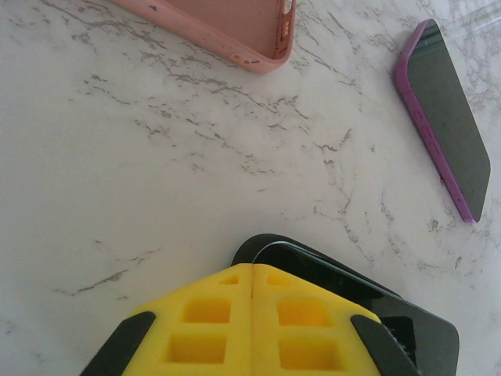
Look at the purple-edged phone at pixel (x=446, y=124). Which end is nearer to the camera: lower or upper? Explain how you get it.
Ends: upper (x=410, y=28); lower (x=482, y=220)
Axis, lower to upper (right, down, forward): (-0.54, -0.76, -0.36)
Result: upper

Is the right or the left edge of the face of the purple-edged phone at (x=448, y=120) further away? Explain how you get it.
Normal (right, down, forward): (0.60, -0.05, -0.80)
Result: right

